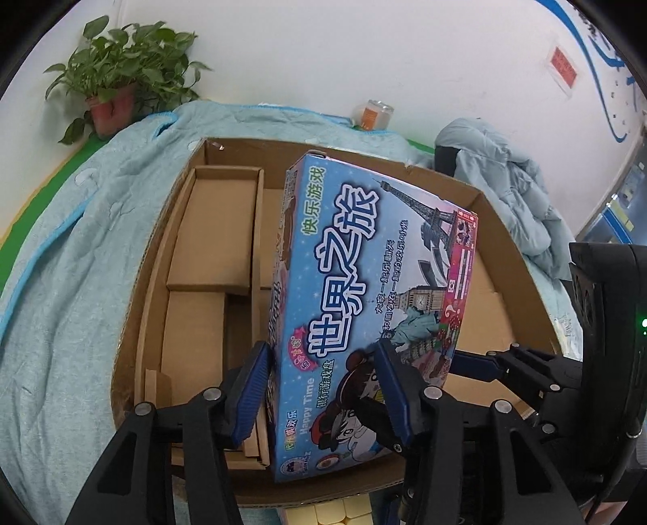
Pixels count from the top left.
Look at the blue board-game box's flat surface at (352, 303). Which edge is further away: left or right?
Right.
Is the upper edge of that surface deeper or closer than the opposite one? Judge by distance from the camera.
Closer.
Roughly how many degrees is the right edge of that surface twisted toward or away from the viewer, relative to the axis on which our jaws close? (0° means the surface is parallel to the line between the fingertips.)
Away by 21°.
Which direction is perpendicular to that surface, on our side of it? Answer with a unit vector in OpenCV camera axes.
[0.37, 0.11, -0.92]
